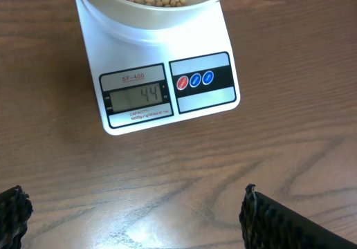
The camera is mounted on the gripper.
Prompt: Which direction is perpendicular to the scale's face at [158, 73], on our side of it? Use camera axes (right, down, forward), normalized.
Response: (0.32, 0.00, -0.95)

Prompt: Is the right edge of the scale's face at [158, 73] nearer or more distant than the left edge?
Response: more distant

